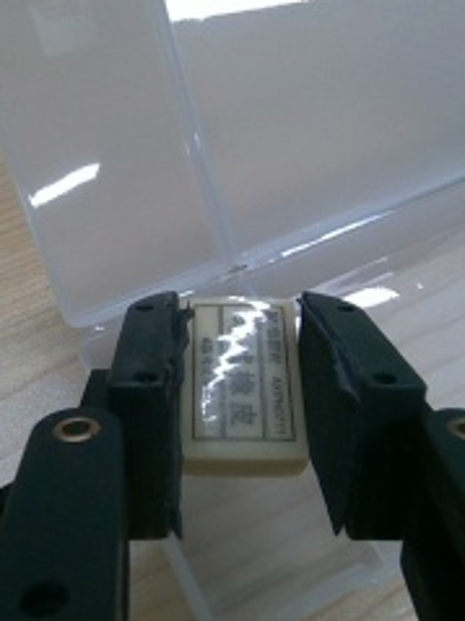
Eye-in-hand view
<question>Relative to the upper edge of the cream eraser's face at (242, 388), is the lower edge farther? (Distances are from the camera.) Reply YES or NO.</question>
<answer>NO</answer>
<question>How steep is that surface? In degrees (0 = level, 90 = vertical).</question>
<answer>4 deg</answer>
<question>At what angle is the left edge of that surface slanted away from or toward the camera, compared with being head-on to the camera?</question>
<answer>8 deg toward</answer>
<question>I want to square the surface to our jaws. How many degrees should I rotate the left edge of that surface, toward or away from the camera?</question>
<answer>turn it 2 deg away from the camera</answer>
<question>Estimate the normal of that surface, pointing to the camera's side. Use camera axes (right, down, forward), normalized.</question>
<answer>[0.10, -0.58, -0.81]</answer>
